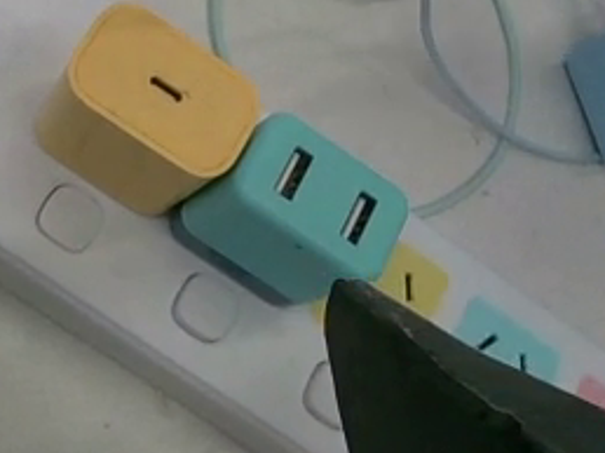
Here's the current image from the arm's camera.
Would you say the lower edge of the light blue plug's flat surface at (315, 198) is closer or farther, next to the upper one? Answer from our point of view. closer
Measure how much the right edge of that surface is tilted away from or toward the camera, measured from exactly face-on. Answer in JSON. {"direction": "away", "degrees": 27}
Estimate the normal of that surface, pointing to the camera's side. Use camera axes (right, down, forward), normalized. (0.43, -0.19, -0.88)
